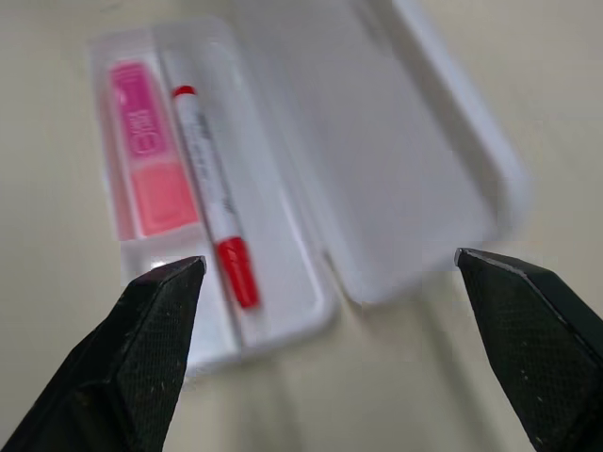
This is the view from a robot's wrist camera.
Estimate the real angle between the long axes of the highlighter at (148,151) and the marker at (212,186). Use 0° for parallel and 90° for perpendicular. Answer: 1 degree
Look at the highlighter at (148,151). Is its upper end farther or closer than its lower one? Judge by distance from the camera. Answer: Farther
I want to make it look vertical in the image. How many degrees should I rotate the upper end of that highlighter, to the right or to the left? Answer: Turn it right by 13 degrees
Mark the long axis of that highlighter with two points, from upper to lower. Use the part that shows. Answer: (128,61) and (167,231)
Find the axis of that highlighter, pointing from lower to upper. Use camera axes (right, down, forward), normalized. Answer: [-0.33, -0.89, 0.32]
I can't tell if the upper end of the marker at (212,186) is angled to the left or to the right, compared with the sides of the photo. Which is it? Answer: Left
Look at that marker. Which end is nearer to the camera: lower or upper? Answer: Lower
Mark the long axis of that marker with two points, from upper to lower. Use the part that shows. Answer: (171,51) and (249,308)
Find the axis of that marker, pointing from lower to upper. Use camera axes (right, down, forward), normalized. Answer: [-0.34, -0.89, 0.30]
